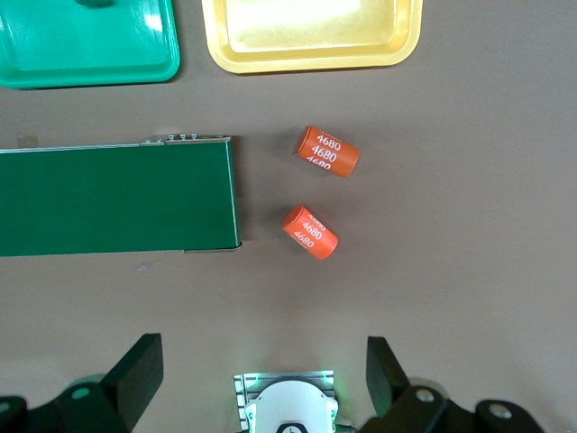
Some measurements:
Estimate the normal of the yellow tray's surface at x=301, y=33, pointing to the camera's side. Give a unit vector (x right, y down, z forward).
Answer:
x=0.00, y=0.38, z=-0.93
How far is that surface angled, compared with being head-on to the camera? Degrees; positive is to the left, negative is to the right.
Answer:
-2
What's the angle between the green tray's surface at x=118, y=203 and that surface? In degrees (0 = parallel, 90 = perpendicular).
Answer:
1 degree.
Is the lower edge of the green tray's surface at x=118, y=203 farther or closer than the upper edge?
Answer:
Farther.
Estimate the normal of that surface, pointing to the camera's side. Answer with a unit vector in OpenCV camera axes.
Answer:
x=0.02, y=0.37, z=-0.93
